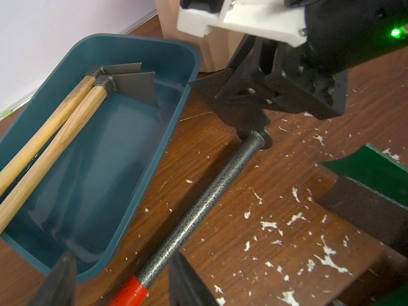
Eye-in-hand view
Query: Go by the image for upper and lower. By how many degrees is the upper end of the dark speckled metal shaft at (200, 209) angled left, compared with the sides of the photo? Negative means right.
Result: -39
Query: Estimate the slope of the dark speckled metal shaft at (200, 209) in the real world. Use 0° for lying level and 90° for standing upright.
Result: 1°
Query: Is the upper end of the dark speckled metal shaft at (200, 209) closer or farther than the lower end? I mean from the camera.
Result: farther
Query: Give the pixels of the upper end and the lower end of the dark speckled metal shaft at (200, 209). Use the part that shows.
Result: (260, 134) and (140, 283)
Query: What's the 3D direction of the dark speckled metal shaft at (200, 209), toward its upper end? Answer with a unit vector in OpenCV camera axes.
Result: (0.59, -0.69, 0.42)
